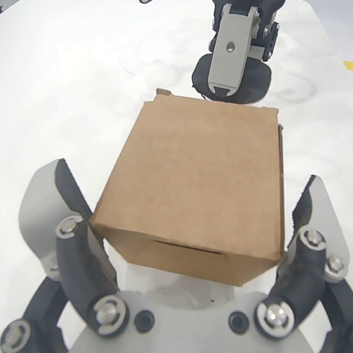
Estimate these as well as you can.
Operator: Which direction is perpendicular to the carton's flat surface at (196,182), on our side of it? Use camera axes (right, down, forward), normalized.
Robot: [-0.02, -0.57, -0.82]
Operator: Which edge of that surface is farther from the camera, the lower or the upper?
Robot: The upper edge
